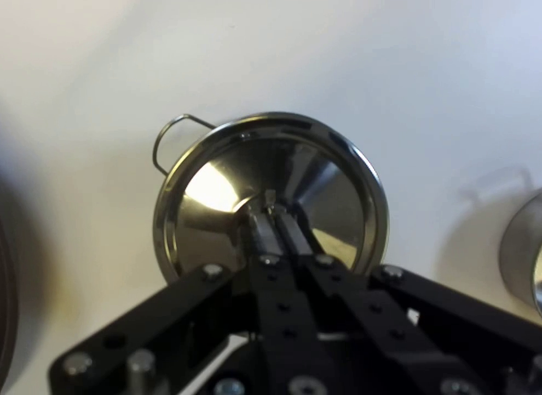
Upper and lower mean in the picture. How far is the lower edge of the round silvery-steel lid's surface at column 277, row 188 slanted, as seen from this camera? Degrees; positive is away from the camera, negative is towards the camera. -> 9
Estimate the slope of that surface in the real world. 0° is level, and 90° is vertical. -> 3 degrees
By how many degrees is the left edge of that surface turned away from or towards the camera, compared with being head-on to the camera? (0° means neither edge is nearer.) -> towards by 9 degrees
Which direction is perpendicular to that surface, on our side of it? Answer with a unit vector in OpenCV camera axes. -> (0.14, 0.17, -0.98)
